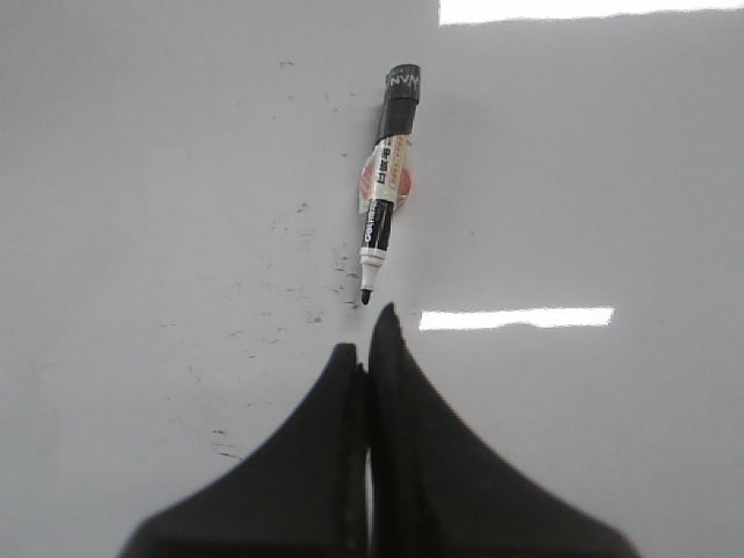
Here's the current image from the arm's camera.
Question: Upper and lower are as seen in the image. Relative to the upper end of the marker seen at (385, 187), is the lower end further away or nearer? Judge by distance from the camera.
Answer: Nearer

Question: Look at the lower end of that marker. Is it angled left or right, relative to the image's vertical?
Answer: Left

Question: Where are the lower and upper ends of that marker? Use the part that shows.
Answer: (363, 303) and (408, 63)

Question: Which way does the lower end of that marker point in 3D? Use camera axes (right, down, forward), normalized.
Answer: x=-0.18, y=0.98, z=-0.09

